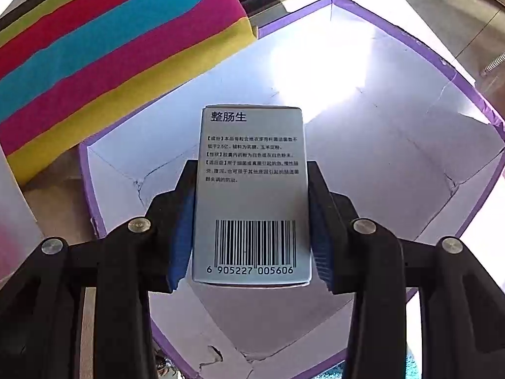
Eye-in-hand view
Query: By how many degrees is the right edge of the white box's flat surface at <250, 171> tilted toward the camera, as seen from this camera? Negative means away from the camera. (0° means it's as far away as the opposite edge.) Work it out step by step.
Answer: Normal (right, down, forward): x=0.01, y=-0.28, z=-0.96
Result: 0
